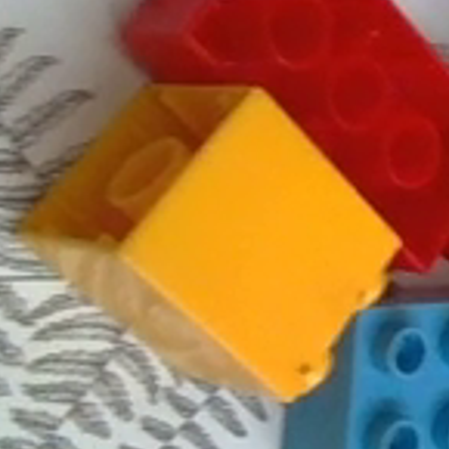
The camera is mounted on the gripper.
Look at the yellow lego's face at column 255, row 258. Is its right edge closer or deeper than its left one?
deeper
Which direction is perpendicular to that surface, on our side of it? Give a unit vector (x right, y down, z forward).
(0.53, 0.09, -0.84)
